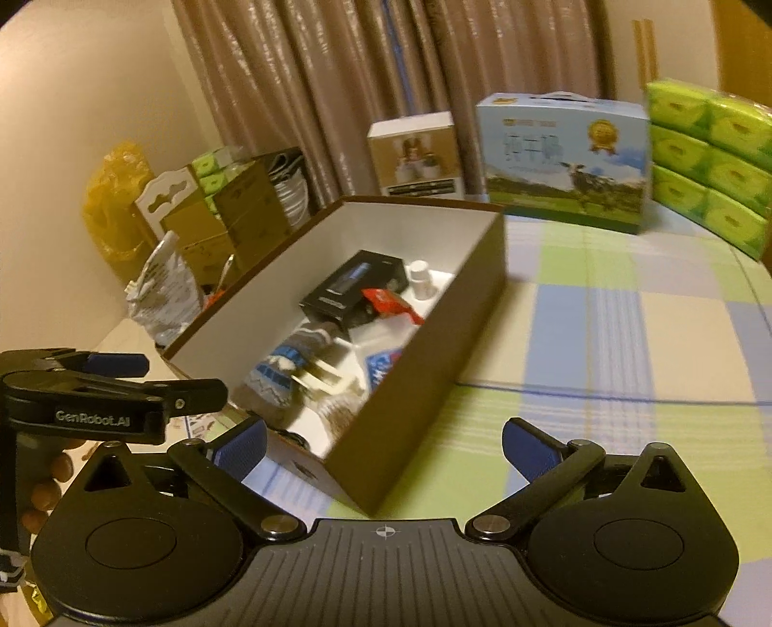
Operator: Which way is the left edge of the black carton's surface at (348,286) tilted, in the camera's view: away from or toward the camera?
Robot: Away.
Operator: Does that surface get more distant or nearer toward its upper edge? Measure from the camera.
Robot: More distant.
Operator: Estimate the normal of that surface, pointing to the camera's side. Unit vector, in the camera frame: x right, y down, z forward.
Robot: (-0.21, -0.73, -0.66)
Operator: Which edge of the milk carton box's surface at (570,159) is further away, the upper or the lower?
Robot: Lower.
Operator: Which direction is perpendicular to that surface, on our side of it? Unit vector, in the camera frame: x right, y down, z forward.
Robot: (-0.50, 0.64, -0.58)
